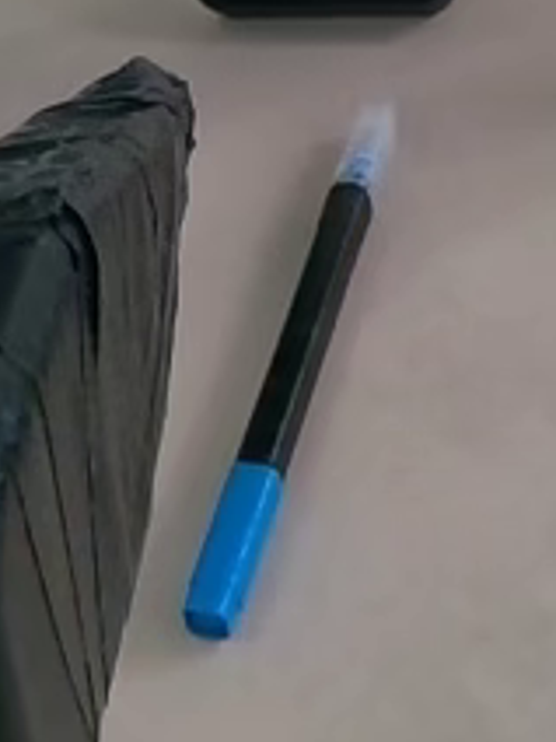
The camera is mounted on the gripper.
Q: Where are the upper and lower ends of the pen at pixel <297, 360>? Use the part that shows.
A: <381, 105> and <207, 638>
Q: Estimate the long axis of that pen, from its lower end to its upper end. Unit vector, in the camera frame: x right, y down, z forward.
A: (0.25, -0.73, 0.64)
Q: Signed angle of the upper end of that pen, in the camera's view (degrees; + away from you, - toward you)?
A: 42
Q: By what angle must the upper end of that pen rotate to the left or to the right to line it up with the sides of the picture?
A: Turn it 18 deg to the left.
